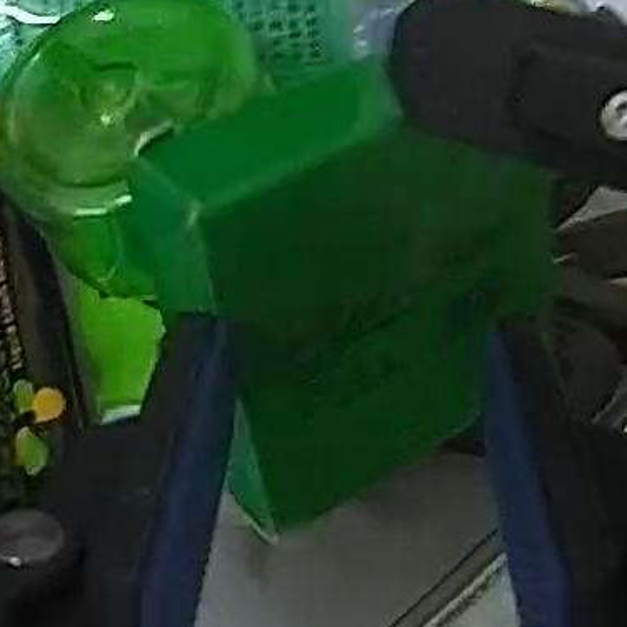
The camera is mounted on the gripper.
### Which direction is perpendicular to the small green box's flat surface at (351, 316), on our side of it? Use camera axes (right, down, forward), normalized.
(0.45, 0.43, -0.78)

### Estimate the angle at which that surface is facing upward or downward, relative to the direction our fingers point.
1° down

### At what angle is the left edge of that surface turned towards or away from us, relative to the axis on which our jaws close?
29° towards

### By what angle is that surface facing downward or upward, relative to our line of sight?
29° down

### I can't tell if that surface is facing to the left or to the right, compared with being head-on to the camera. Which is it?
right

